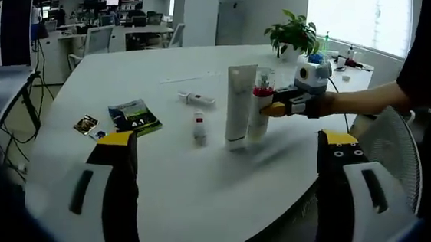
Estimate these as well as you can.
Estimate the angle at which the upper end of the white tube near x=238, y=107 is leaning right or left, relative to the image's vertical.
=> 8° right
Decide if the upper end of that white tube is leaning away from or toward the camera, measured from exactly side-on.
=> toward the camera
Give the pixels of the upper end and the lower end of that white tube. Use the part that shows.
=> x=243, y=63 and x=232, y=150
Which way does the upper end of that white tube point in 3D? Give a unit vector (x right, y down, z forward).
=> [0.05, -0.81, -0.59]
